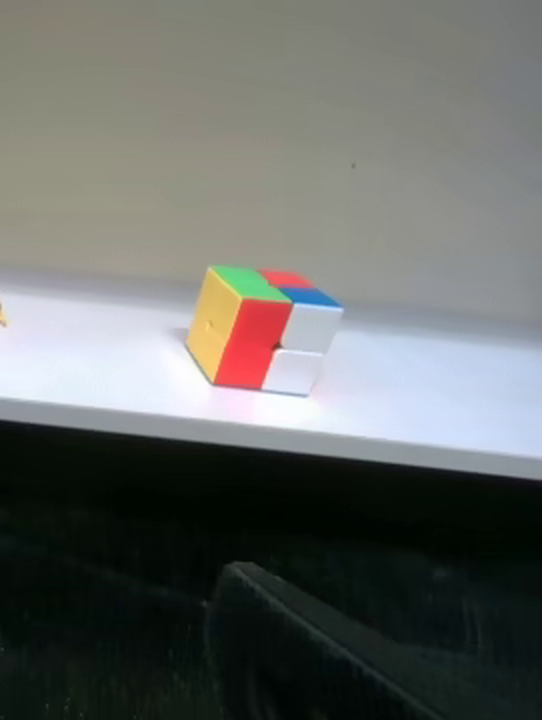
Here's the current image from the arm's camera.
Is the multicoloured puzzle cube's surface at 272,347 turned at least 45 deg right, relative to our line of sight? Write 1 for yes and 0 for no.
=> 0
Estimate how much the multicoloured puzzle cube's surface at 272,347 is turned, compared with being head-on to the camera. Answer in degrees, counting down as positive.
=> 28
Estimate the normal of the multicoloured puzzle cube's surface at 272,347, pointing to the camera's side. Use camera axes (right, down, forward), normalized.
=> [0.34, 0.45, -0.82]
